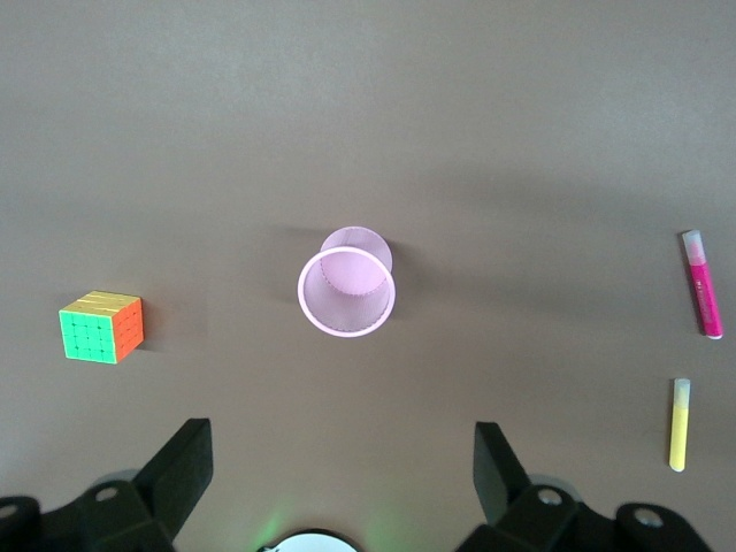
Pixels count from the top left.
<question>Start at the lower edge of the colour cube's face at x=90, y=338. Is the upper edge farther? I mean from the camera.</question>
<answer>no</answer>
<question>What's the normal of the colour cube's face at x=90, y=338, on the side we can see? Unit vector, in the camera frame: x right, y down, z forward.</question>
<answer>(-0.06, 0.32, -0.95)</answer>
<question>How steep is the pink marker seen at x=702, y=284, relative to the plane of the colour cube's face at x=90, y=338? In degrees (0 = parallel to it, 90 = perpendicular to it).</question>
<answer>1 deg</answer>
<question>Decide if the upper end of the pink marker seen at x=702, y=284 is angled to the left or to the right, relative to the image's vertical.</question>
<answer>to the left</answer>
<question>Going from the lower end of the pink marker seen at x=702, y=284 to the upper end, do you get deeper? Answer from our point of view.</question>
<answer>no</answer>
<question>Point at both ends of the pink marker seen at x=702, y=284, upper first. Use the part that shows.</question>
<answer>x=689, y=230 and x=715, y=338</answer>
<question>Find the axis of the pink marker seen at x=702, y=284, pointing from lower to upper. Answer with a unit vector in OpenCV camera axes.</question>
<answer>(-0.41, -0.88, -0.25)</answer>
